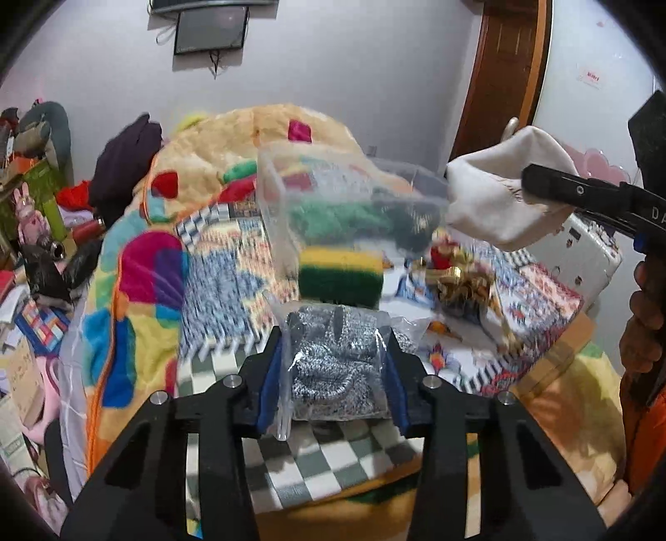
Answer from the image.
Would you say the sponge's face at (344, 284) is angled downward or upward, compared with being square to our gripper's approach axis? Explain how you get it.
Normal (right, down, forward): x=-0.05, y=0.50, z=-0.86
Fingers: x=-0.01, y=-0.27, z=0.96
Result: downward
